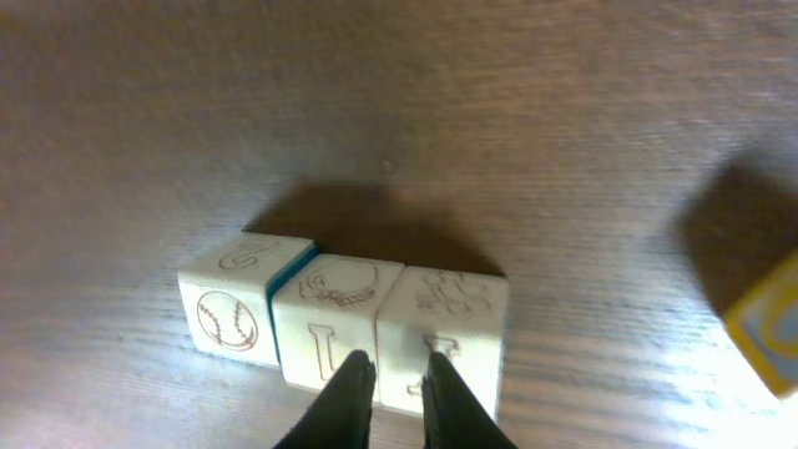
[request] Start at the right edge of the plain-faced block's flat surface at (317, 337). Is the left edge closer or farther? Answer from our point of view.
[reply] farther
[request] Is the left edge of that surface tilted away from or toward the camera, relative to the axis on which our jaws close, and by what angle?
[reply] 16 degrees away
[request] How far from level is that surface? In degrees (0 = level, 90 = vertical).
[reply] 1 degree
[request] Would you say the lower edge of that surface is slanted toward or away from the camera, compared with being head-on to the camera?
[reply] away
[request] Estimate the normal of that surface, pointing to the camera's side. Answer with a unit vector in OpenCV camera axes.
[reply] [-0.28, 0.36, -0.89]
